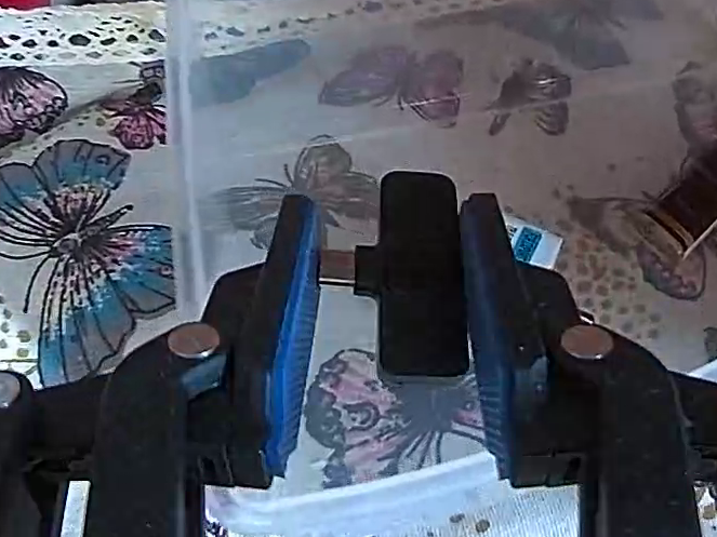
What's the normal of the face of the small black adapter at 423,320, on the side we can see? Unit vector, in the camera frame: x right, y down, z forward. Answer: x=-0.12, y=-0.34, z=-0.93
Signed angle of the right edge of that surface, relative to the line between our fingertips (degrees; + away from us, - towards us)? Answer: -5
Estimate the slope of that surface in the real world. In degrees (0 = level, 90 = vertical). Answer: 13°
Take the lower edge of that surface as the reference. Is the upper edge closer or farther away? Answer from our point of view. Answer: Farther away
